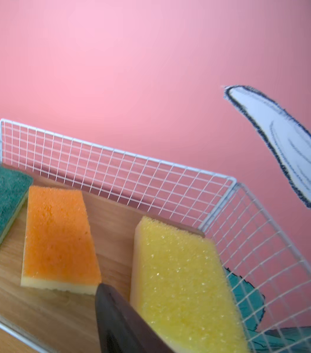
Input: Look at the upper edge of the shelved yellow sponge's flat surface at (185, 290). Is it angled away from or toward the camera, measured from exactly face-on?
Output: away
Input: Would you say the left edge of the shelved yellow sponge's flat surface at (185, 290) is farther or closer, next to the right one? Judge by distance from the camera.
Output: closer
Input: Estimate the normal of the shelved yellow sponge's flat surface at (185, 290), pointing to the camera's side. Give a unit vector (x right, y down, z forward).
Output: x=0.35, y=-0.82, z=-0.45
